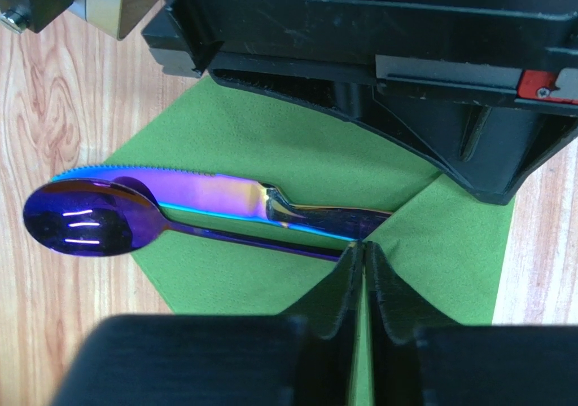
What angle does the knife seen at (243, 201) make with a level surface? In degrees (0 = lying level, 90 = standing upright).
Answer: 0 degrees.
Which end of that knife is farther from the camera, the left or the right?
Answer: Left.
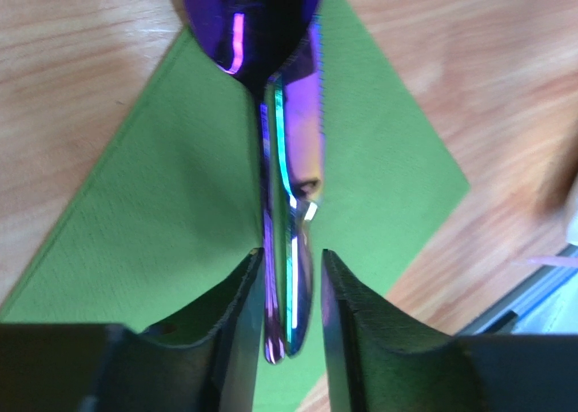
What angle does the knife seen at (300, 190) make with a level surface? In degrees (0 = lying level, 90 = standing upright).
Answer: 2 degrees.
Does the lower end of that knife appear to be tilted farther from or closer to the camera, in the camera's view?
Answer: Farther.
